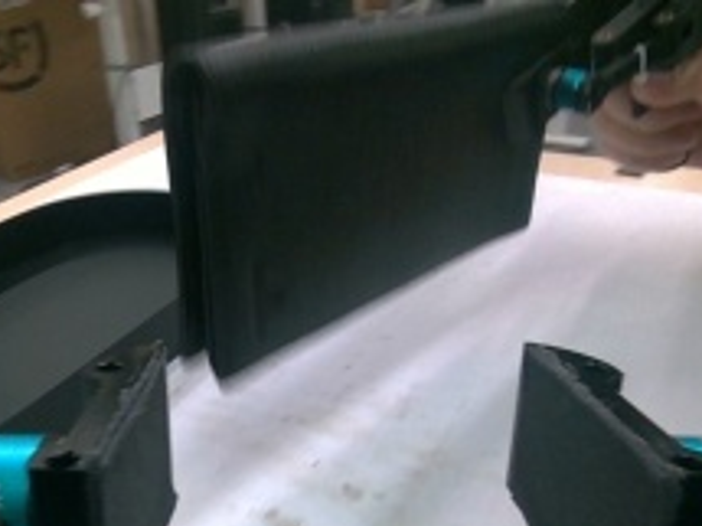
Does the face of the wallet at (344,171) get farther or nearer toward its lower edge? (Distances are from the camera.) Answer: Farther
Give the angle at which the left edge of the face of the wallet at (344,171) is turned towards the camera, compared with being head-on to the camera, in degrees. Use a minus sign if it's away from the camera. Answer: 48
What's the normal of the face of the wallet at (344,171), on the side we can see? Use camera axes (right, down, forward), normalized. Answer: [0.75, 0.23, -0.63]
